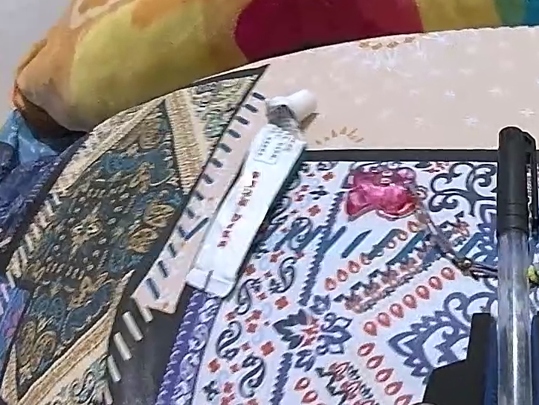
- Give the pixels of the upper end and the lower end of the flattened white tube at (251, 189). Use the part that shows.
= (304, 88) and (207, 295)
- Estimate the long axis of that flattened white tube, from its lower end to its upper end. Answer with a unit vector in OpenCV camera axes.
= x=0.39, y=-0.84, z=0.37
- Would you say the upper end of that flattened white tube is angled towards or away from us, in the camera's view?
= Away
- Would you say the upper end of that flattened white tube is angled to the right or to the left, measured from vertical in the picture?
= Right
